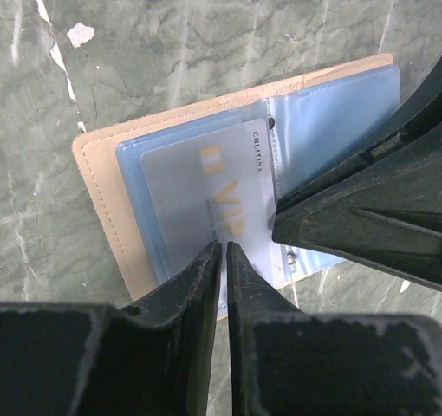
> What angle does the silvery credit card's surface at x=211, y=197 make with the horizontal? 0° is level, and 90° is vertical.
4 degrees
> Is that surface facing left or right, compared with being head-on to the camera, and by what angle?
Right by 20 degrees
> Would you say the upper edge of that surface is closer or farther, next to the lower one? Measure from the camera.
Closer
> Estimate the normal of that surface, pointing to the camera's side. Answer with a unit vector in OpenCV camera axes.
[0.36, 0.31, -0.88]
